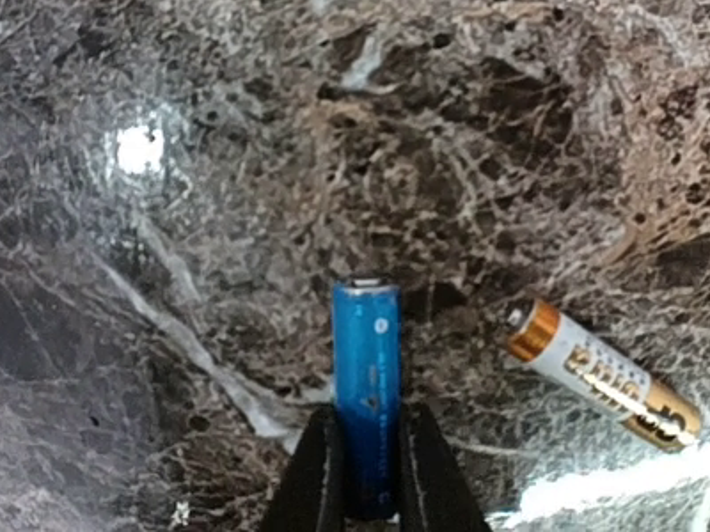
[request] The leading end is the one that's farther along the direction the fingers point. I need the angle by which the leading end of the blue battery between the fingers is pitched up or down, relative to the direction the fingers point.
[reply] 60 degrees up
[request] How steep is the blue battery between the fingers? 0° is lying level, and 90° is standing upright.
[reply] 2 degrees
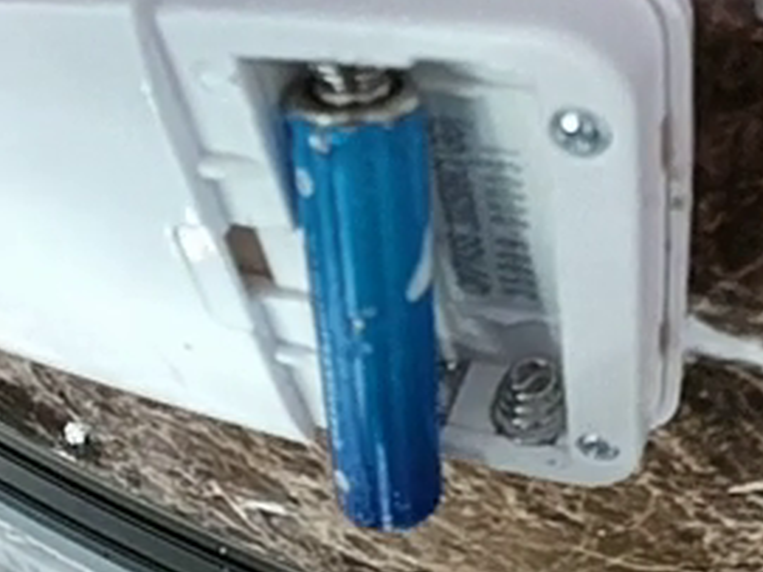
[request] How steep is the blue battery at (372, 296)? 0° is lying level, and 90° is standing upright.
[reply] 13 degrees
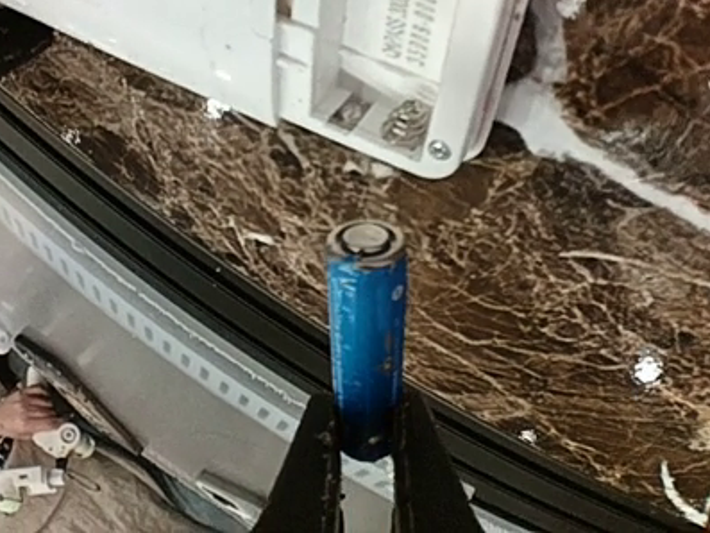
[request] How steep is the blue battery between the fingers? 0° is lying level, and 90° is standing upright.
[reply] 13 degrees
